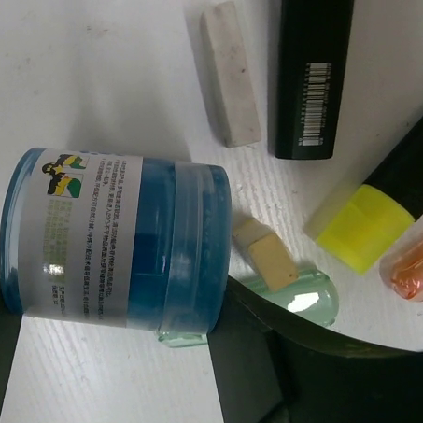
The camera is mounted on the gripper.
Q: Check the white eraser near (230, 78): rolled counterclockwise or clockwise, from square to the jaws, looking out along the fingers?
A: Counterclockwise.
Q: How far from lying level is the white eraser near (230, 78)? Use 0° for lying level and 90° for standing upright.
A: 2°.
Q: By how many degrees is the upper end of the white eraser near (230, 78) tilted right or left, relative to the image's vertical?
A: Left by 11°.
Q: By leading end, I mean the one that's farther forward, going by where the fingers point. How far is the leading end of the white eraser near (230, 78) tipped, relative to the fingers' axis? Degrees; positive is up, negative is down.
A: 53
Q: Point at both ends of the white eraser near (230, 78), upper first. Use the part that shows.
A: (215, 4) and (243, 144)
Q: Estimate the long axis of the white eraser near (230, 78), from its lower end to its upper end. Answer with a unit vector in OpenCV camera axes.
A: x=-0.21, y=-0.95, z=-0.23
